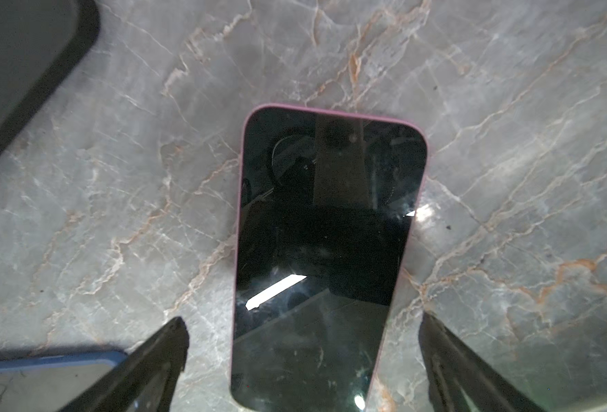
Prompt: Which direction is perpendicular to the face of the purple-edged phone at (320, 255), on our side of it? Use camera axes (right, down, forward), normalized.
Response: x=-0.11, y=0.26, z=-0.96

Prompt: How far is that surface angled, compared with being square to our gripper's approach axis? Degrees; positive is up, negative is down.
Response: 13

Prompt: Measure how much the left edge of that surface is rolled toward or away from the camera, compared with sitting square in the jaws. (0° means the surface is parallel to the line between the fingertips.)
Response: 7 degrees away.

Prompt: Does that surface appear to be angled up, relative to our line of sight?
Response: No.

